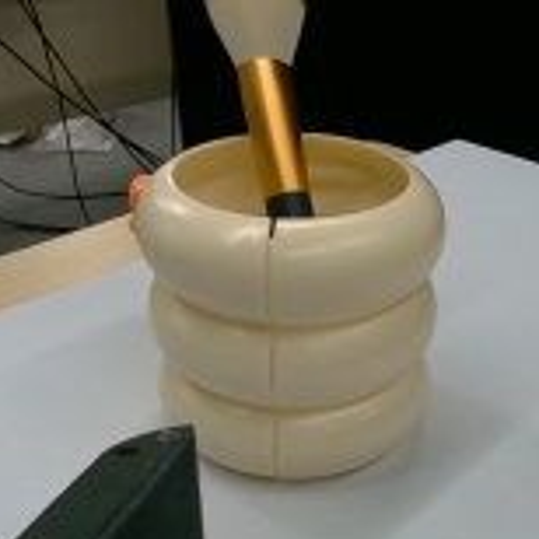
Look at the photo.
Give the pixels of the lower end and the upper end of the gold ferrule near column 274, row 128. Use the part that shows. column 286, row 194 and column 261, row 58
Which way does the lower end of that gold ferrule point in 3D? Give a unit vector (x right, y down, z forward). x=0.16, y=0.96, z=-0.25
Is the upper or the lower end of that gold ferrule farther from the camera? The upper end.
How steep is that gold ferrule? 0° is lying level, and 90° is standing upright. 48 degrees.
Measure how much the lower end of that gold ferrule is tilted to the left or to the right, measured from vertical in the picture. 10 degrees to the right.
